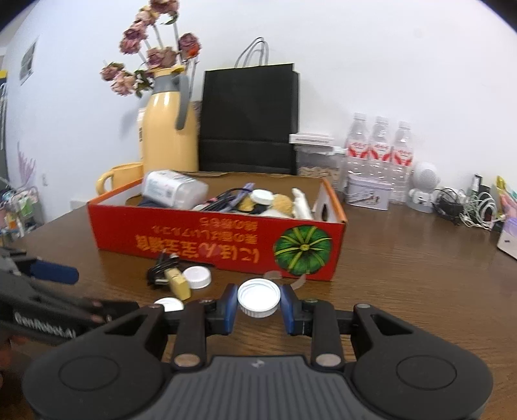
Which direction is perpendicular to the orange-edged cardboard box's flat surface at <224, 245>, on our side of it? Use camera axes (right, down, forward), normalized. x=-0.16, y=0.36, z=-0.92
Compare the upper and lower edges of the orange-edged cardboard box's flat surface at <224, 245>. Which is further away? the lower edge
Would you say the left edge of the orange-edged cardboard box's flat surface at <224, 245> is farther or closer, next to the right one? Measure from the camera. farther
